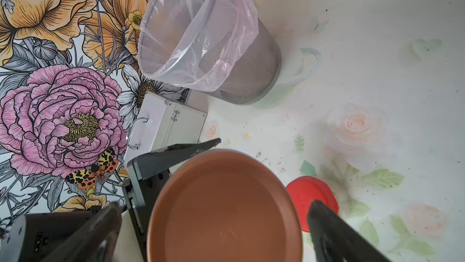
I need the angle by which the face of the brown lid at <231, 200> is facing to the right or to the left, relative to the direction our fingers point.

left by 1 deg

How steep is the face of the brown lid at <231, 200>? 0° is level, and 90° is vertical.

42 deg

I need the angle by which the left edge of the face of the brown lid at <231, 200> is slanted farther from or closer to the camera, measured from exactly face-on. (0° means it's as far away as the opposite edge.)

closer by 4 deg

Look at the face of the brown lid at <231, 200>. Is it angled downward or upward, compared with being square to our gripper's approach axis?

up

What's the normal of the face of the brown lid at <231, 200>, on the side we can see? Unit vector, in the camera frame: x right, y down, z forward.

[0.08, -0.04, -1.00]

